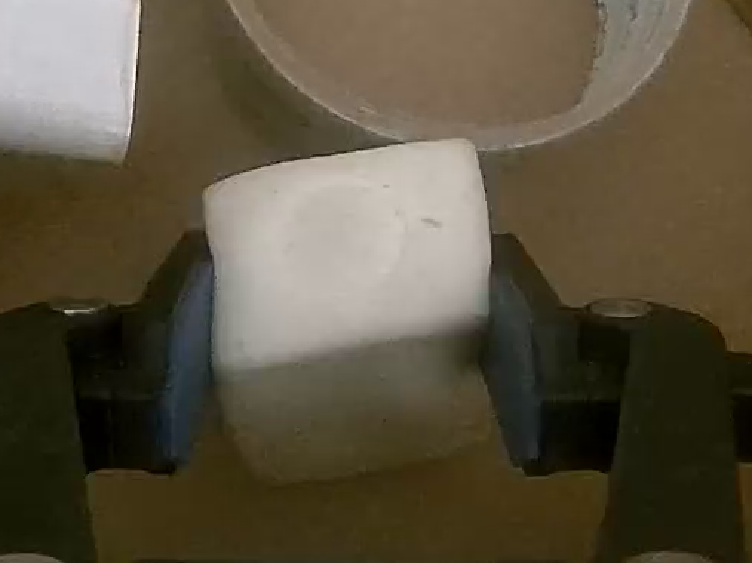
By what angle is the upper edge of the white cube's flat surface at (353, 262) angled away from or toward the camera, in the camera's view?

away by 20 degrees

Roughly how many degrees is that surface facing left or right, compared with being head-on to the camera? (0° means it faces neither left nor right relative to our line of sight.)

left by 5 degrees

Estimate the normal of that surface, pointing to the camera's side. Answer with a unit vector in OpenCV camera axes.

(-0.07, -0.32, -0.95)

